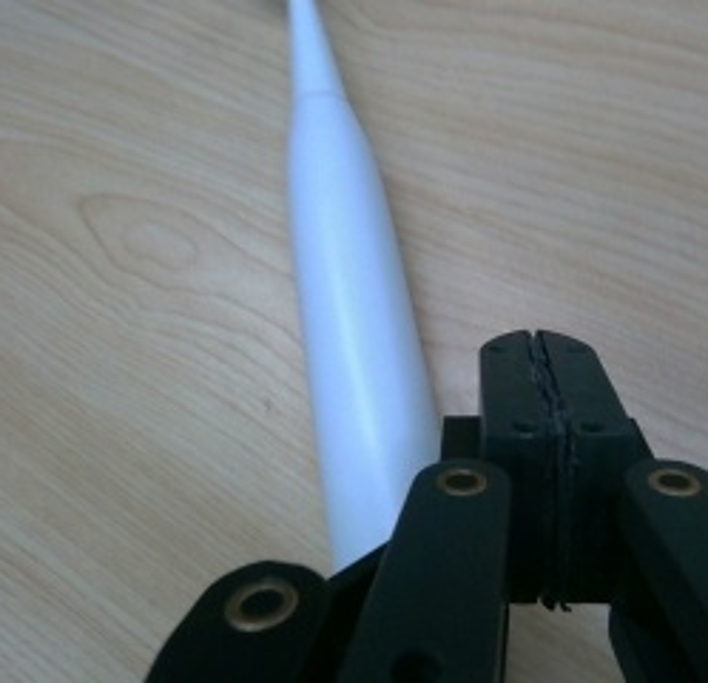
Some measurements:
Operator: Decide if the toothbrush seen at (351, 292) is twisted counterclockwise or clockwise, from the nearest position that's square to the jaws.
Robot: counterclockwise
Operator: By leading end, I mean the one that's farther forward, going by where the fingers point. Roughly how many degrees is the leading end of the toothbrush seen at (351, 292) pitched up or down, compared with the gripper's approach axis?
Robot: up by 48 degrees
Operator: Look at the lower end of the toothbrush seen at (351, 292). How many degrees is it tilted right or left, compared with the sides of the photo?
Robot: right by 9 degrees
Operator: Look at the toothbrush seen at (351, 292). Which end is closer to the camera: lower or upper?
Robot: lower
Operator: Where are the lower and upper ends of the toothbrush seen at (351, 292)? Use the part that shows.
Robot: (396, 559) and (304, 1)
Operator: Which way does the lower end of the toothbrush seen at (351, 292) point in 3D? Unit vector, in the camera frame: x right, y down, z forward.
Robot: x=0.14, y=0.89, z=-0.44
